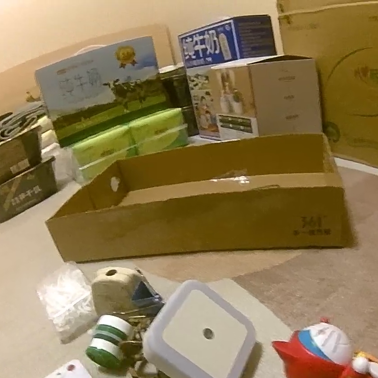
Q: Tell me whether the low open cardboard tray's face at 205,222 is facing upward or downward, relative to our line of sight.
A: Down
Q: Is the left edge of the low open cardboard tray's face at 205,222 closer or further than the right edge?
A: Further
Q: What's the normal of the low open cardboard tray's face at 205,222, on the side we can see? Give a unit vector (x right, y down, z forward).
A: (-0.24, 0.42, -0.88)
